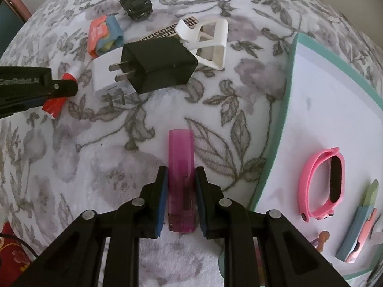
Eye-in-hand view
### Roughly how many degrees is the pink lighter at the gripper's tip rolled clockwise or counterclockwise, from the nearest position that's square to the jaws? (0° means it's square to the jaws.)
1° counterclockwise

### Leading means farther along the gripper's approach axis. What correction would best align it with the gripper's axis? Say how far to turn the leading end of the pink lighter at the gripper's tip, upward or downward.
turn it 62° downward

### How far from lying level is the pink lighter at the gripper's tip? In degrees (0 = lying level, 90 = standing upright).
3°

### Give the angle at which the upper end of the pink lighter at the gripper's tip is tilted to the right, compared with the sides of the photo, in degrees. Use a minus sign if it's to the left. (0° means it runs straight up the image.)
0

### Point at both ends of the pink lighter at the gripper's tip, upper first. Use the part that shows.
<180, 129> and <181, 232>

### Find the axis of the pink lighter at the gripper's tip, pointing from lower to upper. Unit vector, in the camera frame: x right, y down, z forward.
(-0.02, -0.99, 0.13)

